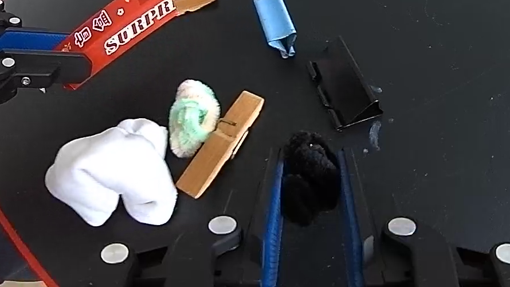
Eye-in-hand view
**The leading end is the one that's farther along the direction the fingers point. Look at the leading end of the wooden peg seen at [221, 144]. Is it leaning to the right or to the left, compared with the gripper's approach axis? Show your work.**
Ends: upper [257, 93]; lower [186, 195]
Axis, lower to upper (right, down, forward): [0.51, -0.79, 0.35]
Fingers: [0.14, -0.44, 0.89]
Result: Right.

